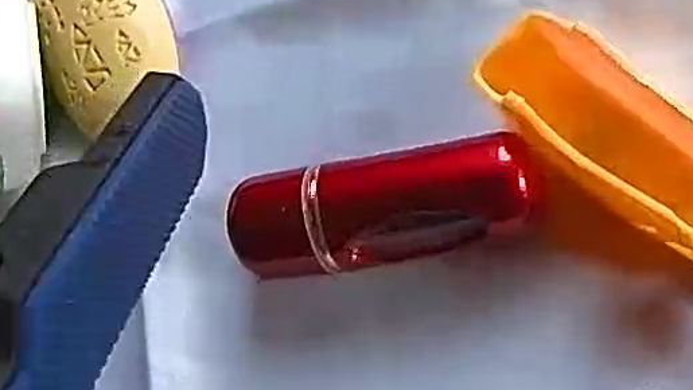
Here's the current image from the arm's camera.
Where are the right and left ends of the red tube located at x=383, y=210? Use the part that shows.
x=538, y=177 and x=227, y=236
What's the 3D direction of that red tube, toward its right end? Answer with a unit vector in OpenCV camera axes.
[0.94, -0.19, -0.29]
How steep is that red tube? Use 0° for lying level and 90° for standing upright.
1°
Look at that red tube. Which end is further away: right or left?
left
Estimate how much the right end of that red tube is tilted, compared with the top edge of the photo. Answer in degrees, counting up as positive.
11
